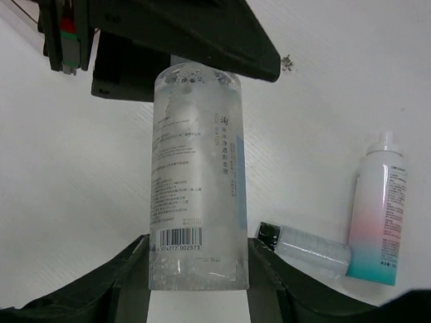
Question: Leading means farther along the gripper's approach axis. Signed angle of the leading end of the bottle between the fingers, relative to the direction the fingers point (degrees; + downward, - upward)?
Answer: -26

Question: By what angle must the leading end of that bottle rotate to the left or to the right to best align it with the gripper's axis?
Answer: turn it left by 1 deg

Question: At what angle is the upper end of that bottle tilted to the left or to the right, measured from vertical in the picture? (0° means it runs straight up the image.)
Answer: right by 1 deg

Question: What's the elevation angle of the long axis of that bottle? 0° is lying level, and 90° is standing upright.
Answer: 5 deg

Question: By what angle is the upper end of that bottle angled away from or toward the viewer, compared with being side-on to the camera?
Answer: away by 21 deg

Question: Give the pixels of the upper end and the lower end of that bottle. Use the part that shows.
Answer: <201, 62> and <198, 290>

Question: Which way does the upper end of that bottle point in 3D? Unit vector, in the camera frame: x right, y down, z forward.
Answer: (0.00, -0.93, 0.36)

